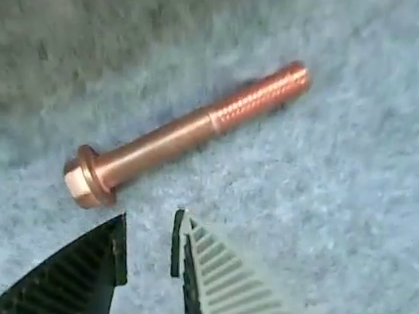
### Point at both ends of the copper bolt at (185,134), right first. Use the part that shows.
(309,72) and (69,191)

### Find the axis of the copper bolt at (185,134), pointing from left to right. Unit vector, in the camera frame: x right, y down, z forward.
(0.90, -0.44, -0.01)

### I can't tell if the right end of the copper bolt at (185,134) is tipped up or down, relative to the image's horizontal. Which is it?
Up.

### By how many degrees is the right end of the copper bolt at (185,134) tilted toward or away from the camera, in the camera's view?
2 deg toward.

